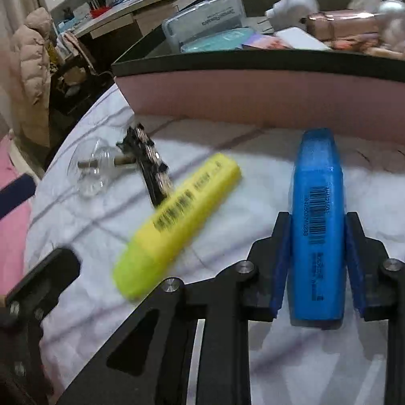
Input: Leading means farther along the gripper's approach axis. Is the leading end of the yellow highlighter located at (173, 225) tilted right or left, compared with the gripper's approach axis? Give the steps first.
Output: Ends: upper (233, 160); lower (120, 292)
Axis, lower to upper (right, down, forward): [0.68, -0.72, 0.13]
Fingers: [0.41, -0.42, 0.81]
Result: right
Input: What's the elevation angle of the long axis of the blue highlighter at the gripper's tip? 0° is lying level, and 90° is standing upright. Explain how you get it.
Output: Ends: upper (318, 128); lower (317, 321)
Axis, lower to upper (right, down, forward): [0.22, -0.92, 0.33]
Up: [-0.43, -0.46, -0.78]
Result: 4 deg
